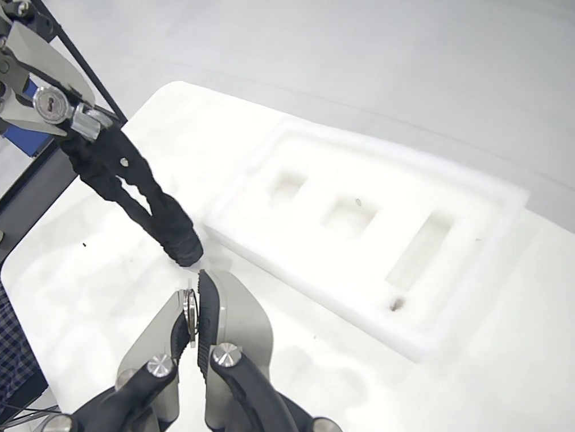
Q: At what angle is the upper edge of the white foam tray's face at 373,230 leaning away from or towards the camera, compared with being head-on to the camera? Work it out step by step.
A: Normal (right, down, forward): x=-0.11, y=-0.55, z=-0.83
Result: 30° away
